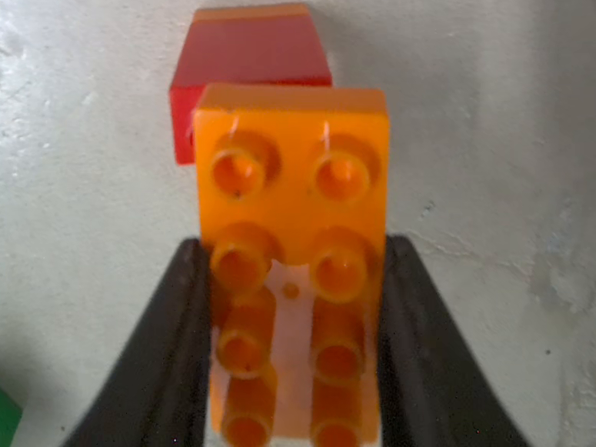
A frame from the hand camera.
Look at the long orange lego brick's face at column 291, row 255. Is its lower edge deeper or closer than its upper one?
Deeper
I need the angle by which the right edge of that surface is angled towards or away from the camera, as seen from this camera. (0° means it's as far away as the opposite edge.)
2 deg towards the camera
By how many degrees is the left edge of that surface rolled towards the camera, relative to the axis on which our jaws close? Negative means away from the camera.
-1
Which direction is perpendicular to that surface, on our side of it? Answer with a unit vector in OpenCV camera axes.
[-0.02, 0.51, -0.86]
